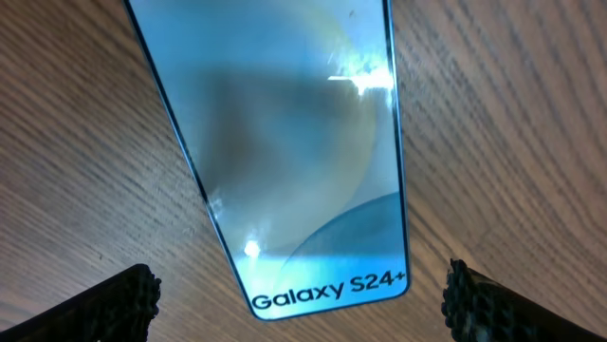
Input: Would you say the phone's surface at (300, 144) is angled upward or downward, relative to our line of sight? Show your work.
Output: Normal (right, down, forward): (0.06, 0.37, -0.93)
Result: Down
